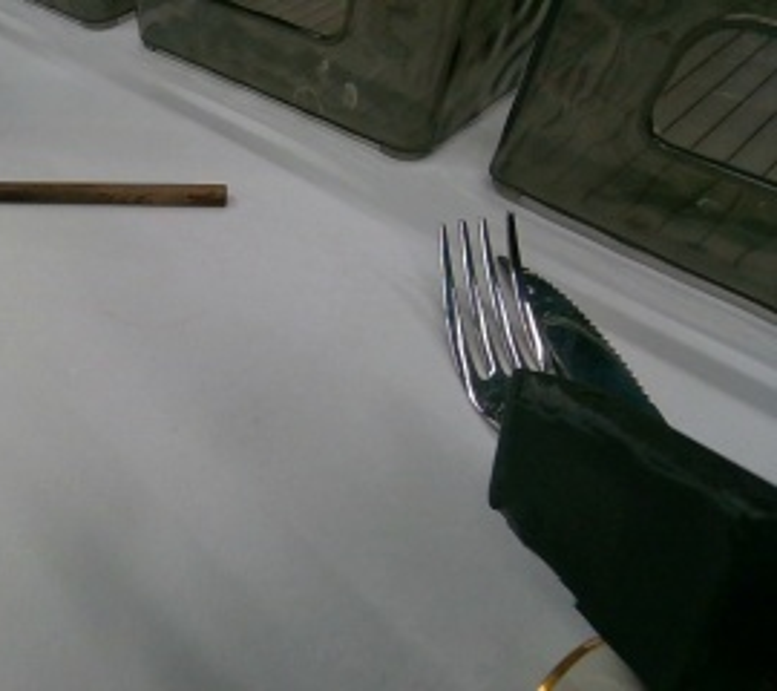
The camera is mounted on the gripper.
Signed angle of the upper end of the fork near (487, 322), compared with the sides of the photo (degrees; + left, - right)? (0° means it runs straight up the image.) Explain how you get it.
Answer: Ends: upper (479, 217); lower (495, 427)
Result: 4
